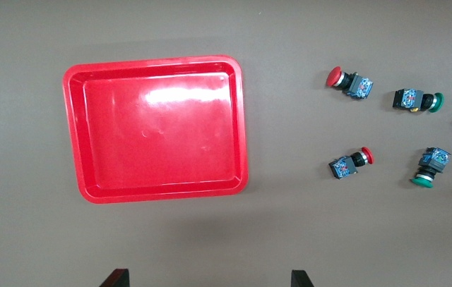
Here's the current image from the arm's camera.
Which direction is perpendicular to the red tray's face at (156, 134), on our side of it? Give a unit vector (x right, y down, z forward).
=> [0.01, 0.05, -1.00]
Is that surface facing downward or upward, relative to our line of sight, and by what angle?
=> Downward by 1 deg
